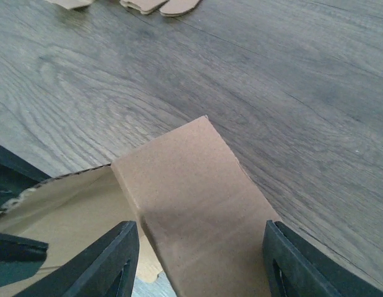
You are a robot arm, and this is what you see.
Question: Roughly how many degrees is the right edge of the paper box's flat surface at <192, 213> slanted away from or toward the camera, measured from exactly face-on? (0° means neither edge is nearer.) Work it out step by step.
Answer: Normal (right, down, forward): [0.01, -0.43, -0.90]
Result: 0 degrees

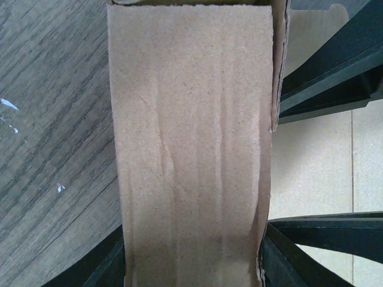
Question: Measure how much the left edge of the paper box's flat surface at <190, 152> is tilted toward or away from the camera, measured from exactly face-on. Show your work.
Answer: Normal (right, down, forward): [0.06, 0.07, -1.00]
Result: 3 degrees toward the camera

